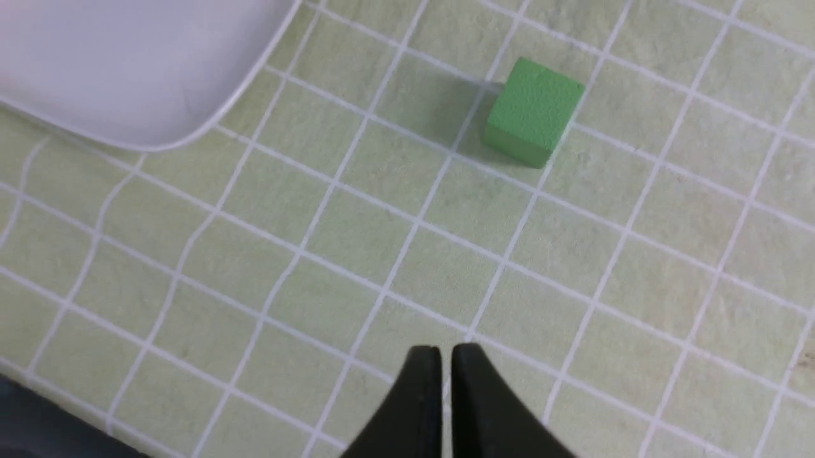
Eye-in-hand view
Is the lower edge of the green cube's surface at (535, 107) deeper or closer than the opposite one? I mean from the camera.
Closer.
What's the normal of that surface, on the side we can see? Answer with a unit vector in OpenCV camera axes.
(-0.08, -0.10, -0.99)
